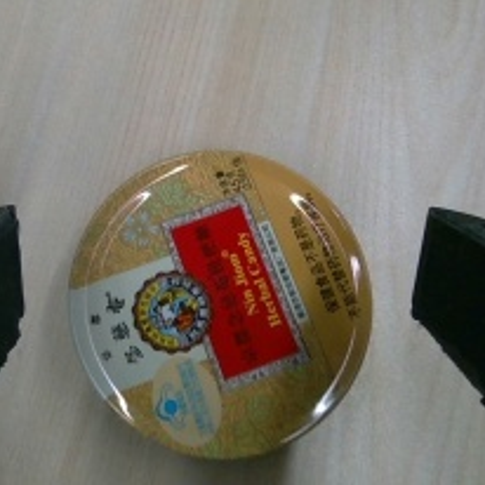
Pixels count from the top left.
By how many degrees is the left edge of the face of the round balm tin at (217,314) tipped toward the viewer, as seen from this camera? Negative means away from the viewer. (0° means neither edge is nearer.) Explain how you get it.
Normal (right, down, forward): [0.13, -0.15, -0.98]
Result: 5
